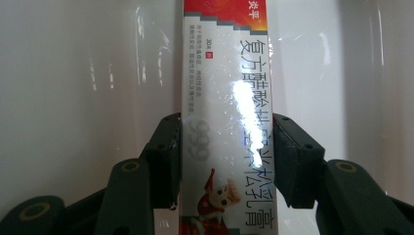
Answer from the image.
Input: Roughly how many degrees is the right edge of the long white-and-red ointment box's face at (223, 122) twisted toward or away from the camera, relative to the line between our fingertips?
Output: 1 deg toward the camera
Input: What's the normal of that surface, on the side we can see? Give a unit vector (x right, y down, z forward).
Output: [0.00, -0.16, -0.99]
